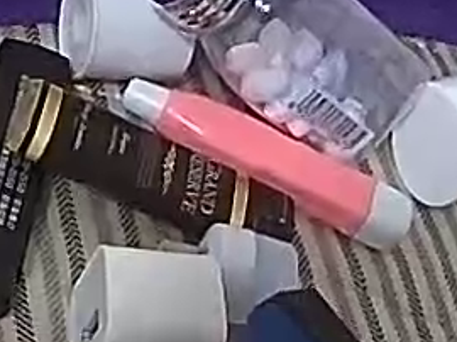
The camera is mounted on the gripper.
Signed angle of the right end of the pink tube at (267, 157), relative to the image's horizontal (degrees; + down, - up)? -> 27
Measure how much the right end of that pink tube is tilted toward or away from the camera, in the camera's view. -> 9° away from the camera
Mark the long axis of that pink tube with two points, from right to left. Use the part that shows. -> (409, 229) and (124, 85)
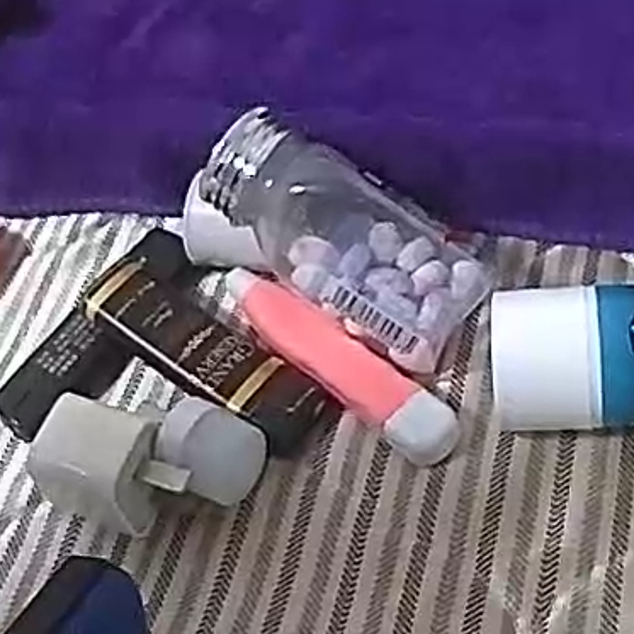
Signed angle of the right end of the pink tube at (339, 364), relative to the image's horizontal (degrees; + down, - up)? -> 38
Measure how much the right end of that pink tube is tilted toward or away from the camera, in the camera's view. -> 34° toward the camera
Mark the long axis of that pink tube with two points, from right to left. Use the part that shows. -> (451, 451) and (229, 275)
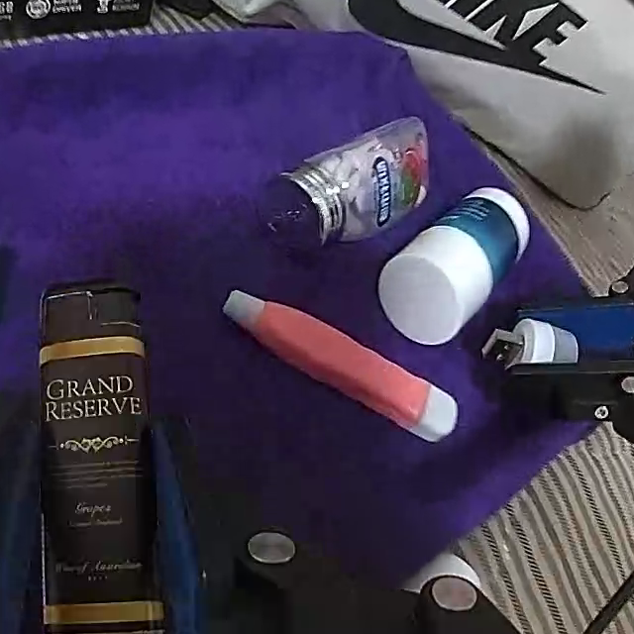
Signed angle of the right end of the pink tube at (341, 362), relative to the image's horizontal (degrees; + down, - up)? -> 29
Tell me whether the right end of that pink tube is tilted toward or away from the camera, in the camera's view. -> away from the camera
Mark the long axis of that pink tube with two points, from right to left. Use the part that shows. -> (454, 426) and (227, 299)
